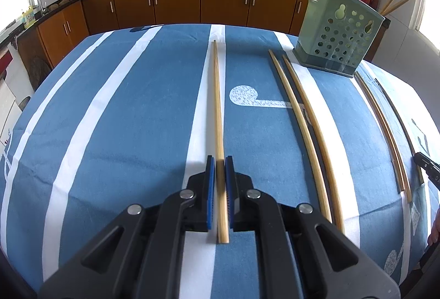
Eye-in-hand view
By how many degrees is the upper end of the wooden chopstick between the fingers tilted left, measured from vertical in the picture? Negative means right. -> 3
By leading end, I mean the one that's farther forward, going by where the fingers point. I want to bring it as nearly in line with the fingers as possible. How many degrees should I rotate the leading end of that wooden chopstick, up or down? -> turn it down by 35°
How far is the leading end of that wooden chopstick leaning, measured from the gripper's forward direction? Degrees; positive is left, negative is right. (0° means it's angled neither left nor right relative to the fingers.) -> 3
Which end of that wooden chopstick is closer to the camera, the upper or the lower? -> lower
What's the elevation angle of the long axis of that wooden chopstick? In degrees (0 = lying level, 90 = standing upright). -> 2°
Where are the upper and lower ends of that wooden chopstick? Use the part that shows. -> (214, 40) and (224, 243)
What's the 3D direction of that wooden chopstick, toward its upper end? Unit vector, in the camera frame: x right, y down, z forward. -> [-0.04, -0.86, 0.50]
